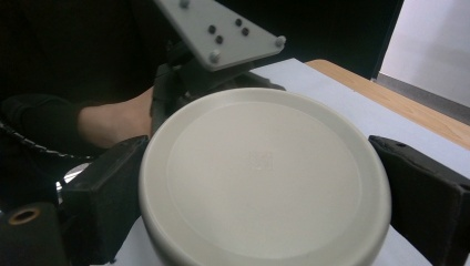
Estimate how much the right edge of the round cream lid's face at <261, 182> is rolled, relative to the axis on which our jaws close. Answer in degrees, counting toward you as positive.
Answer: -1
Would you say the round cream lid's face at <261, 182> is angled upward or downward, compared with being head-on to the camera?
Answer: Up
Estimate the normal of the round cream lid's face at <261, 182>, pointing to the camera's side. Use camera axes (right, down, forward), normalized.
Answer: [0.03, -0.68, -0.74]
